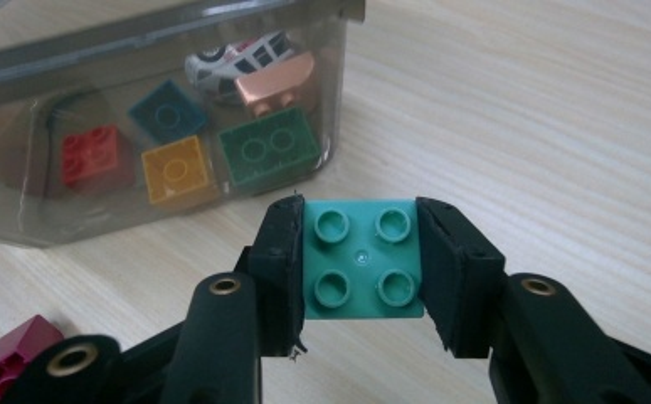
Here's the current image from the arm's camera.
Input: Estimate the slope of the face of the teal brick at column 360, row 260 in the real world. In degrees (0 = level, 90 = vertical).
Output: 9°
